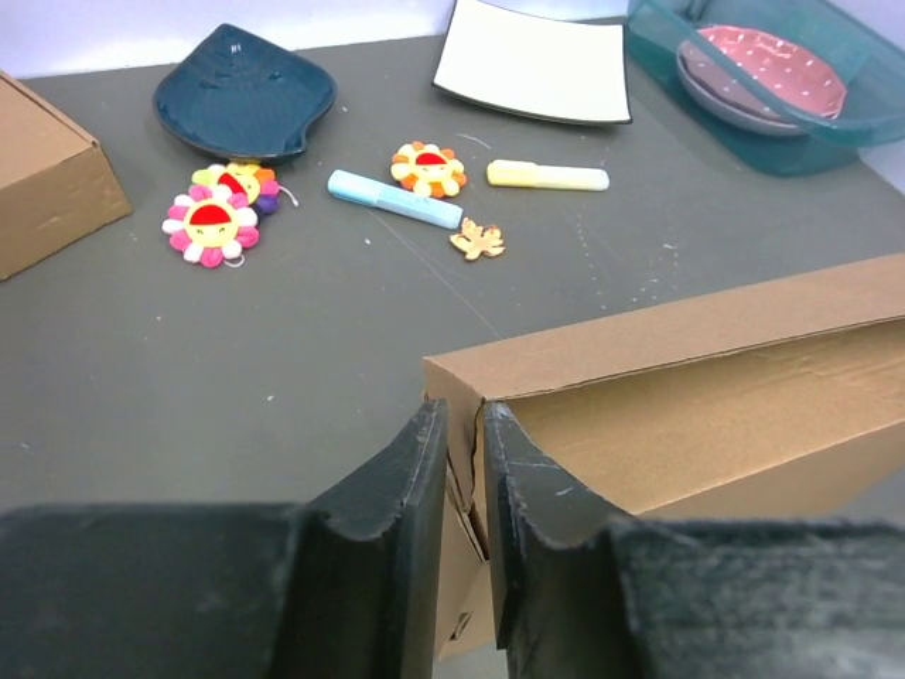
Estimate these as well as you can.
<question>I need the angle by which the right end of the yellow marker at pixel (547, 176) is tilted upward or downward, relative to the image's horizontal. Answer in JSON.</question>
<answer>{"direction": "down", "degrees": 4}</answer>
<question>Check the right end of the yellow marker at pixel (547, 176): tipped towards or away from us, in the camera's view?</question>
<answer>away</answer>
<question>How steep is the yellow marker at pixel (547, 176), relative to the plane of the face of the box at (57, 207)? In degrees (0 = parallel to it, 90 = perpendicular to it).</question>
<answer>46 degrees</answer>
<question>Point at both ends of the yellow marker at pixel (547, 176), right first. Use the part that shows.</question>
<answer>(609, 181) and (486, 172)</answer>
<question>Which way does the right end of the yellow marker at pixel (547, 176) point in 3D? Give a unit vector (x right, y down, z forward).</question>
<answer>(0.98, 0.01, 0.18)</answer>
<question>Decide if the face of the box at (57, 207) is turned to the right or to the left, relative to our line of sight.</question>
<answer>right</answer>
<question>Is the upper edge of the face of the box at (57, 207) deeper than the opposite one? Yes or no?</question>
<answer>no</answer>
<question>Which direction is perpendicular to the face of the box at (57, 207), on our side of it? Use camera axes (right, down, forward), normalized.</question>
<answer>(0.78, 0.51, -0.35)</answer>
